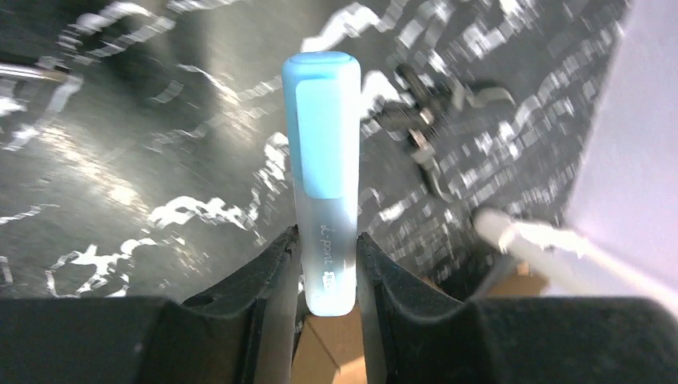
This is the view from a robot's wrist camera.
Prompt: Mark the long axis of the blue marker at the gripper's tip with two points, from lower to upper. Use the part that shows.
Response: 330,316 and 322,52

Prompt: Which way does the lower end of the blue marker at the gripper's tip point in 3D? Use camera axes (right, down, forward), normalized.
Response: x=0.00, y=0.81, z=0.59

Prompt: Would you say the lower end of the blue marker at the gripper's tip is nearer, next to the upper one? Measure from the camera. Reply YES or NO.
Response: NO

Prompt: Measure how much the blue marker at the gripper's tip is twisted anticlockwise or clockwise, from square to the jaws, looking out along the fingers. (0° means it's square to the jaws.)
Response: 1 deg anticlockwise

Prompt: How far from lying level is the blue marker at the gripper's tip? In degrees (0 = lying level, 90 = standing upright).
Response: 0 deg

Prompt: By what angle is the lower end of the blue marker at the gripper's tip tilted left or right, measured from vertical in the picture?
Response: 2 deg right

